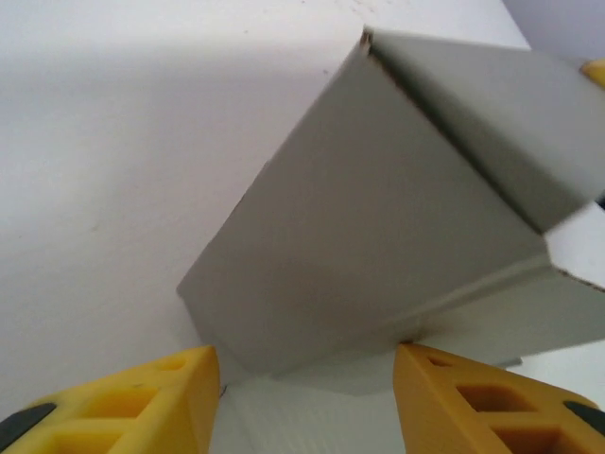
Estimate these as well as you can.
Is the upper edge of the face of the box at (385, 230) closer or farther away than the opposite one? closer
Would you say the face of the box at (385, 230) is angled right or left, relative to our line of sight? left
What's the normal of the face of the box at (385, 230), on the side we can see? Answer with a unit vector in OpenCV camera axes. [-0.54, 0.48, -0.69]
